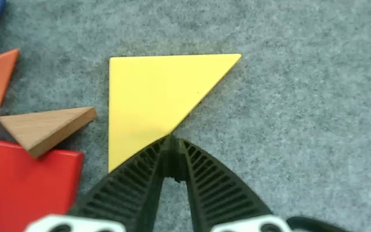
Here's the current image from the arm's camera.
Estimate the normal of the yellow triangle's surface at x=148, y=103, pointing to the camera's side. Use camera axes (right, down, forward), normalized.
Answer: (-0.04, -0.08, -1.00)
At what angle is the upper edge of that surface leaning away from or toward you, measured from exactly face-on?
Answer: Away by 7 degrees
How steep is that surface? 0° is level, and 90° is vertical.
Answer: 3 degrees
